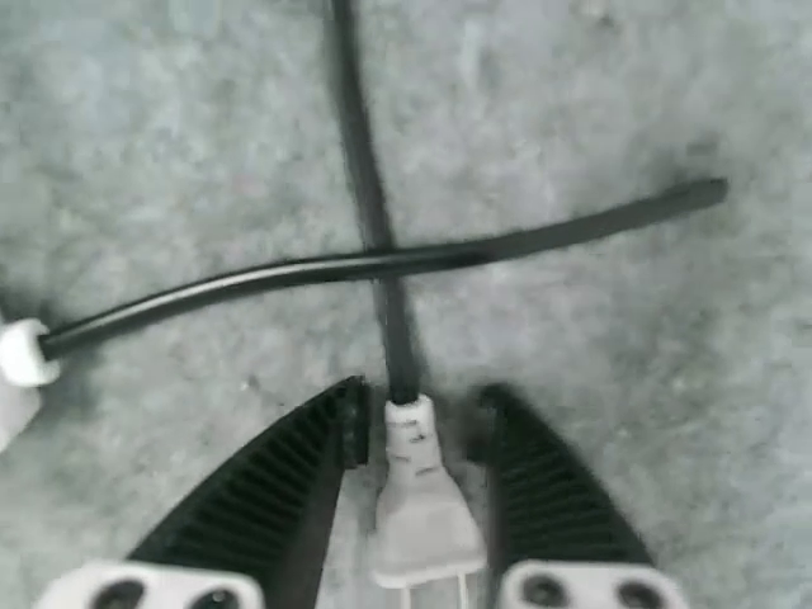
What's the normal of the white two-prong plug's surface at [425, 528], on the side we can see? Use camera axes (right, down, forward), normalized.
x=0.04, y=0.08, z=-1.00
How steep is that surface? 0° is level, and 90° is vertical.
14 deg
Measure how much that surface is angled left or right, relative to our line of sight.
5 deg right
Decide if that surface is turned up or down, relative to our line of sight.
down
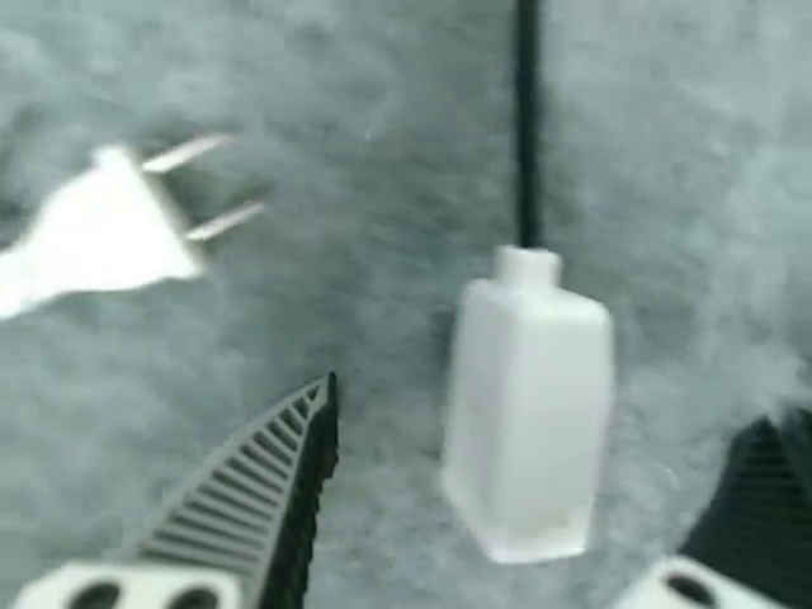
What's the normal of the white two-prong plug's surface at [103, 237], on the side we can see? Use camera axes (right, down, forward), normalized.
x=0.25, y=0.19, z=-0.95
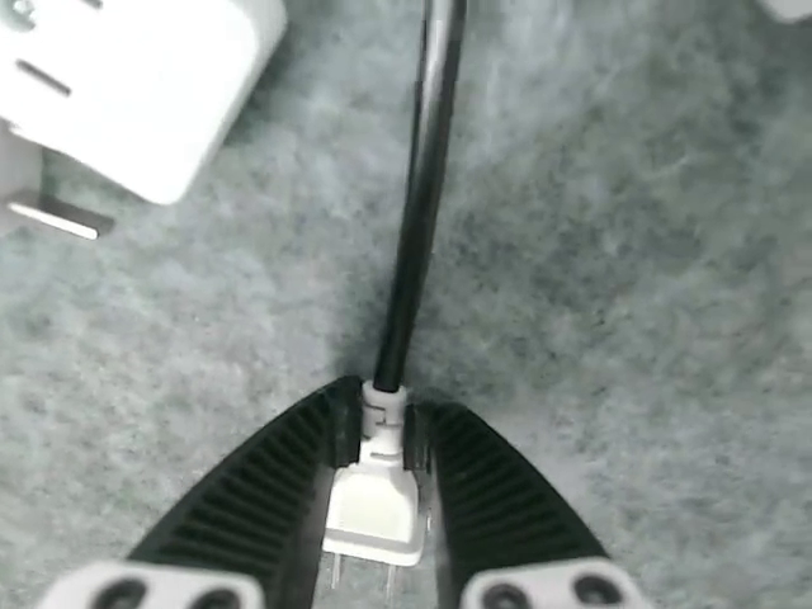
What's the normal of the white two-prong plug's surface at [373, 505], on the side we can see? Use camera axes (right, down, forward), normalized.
x=-0.12, y=0.40, z=-0.91
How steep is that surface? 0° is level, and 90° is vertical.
7 deg
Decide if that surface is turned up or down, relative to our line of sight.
down
